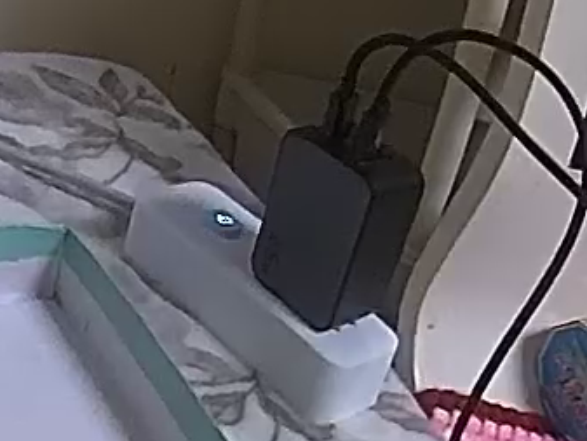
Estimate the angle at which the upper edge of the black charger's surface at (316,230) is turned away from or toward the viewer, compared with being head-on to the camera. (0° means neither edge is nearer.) 15° toward the viewer.
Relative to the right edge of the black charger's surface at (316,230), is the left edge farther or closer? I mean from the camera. Farther.
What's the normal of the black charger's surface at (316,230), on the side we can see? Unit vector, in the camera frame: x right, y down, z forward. [-0.59, 0.21, -0.78]
